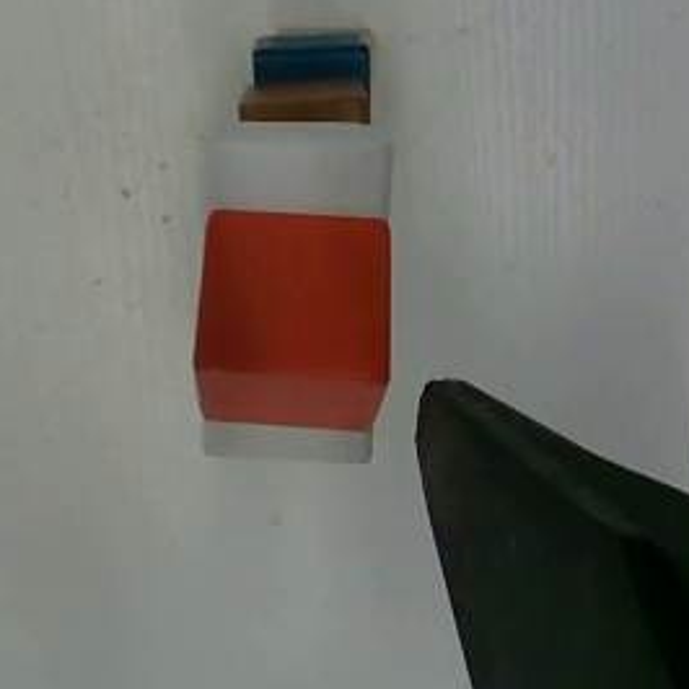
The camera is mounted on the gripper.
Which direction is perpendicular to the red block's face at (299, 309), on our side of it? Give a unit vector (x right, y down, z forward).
x=0.06, y=-0.14, z=-0.99

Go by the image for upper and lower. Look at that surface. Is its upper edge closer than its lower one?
no

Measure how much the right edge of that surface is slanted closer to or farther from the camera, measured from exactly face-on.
farther by 1°

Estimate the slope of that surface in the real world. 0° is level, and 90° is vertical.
31°

